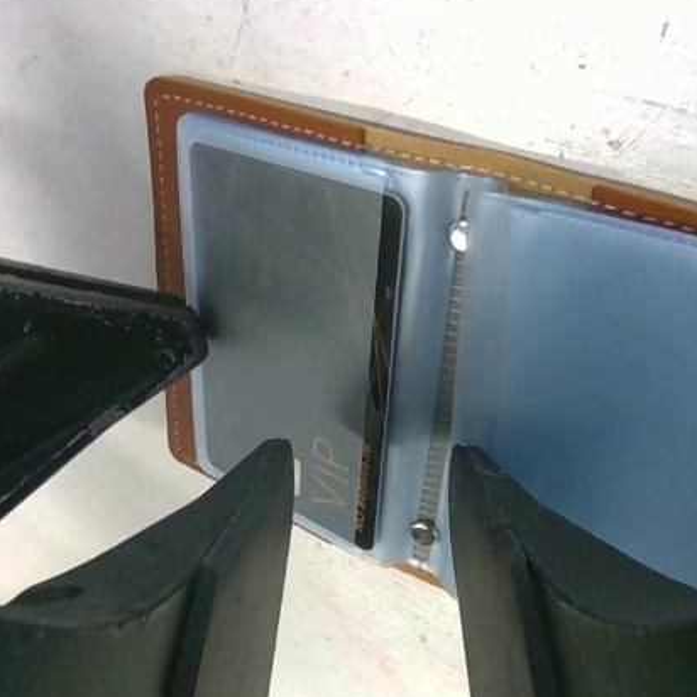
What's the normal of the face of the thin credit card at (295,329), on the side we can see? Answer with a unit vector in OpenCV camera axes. x=-0.59, y=0.35, z=-0.73
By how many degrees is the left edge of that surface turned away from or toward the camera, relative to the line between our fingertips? 34 degrees away
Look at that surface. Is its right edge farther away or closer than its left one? Closer
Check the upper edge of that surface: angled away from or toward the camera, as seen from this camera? Toward
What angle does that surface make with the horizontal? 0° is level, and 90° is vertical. 3 degrees
